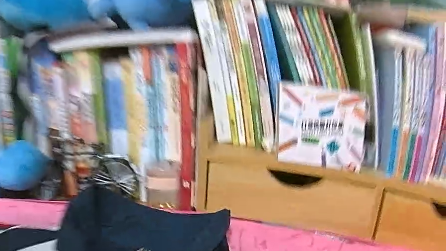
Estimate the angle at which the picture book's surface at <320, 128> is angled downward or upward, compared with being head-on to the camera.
downward by 8 degrees
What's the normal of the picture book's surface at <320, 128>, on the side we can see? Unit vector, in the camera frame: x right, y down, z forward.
(-0.06, 0.13, -0.99)
